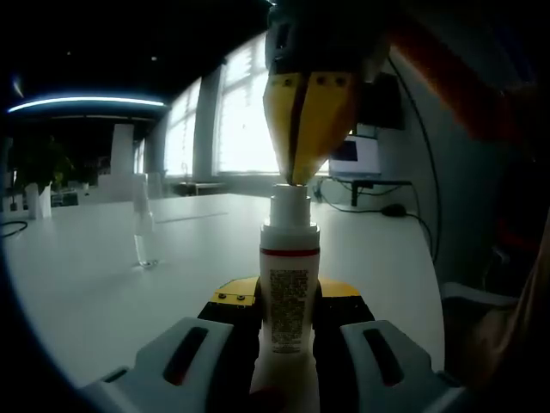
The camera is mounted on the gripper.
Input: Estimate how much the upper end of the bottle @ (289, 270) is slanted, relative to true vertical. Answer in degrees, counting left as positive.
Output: 0
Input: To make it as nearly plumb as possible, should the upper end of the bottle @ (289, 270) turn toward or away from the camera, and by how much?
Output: Turn it 5 deg toward the camera
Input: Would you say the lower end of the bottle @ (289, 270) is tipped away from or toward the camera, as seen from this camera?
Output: Away
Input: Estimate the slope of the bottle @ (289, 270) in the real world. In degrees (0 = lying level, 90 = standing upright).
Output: 85 deg
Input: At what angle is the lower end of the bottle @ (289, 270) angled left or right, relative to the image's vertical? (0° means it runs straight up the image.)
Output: 2 deg left
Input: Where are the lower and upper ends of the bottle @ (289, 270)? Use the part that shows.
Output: (285, 354) and (291, 184)
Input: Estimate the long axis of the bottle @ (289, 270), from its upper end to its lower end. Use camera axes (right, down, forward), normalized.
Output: x=-0.01, y=1.00, z=0.07
